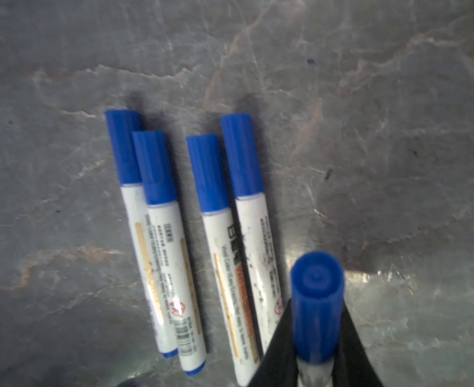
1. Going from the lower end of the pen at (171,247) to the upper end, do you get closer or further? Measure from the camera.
closer
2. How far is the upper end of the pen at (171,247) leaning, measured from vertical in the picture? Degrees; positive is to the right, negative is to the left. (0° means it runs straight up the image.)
-11
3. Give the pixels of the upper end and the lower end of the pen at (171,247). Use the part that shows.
(149,131) and (195,374)
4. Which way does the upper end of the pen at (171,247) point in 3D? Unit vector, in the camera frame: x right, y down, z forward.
x=-0.12, y=-0.97, z=-0.22
